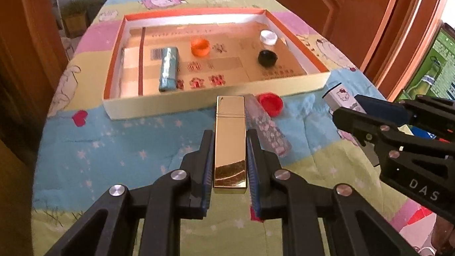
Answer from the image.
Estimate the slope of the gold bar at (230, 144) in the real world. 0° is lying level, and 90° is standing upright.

8°

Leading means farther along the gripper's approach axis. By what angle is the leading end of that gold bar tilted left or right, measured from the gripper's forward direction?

1° right

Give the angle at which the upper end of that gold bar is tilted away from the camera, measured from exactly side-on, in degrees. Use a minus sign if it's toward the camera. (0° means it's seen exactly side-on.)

24

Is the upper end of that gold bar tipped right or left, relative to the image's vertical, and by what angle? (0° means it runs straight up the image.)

1° right

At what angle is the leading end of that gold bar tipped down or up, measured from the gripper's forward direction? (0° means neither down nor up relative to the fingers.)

35° up

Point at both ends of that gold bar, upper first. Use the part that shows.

(230, 95) and (229, 193)

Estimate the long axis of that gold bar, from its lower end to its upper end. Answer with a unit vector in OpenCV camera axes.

x=0.02, y=-0.89, z=0.46

